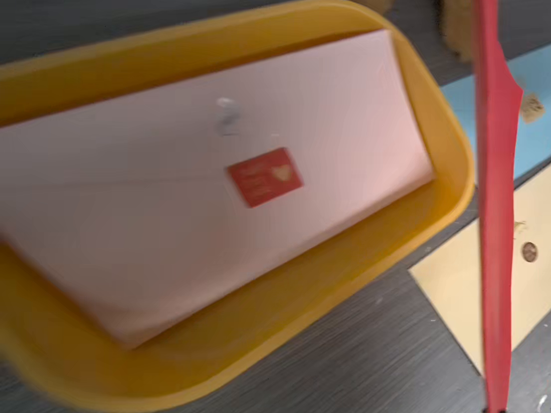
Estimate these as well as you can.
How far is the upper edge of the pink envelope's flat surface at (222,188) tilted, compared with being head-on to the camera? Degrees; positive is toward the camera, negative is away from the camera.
5

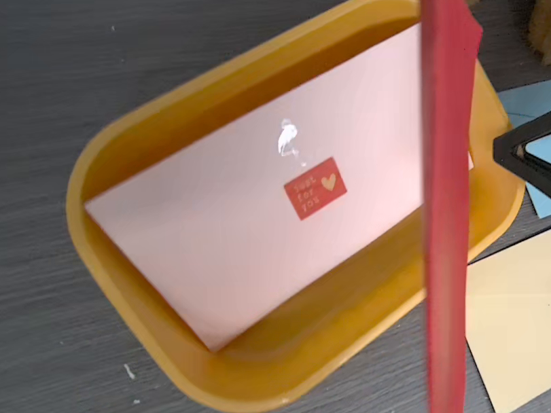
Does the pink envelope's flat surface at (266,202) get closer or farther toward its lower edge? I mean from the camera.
farther

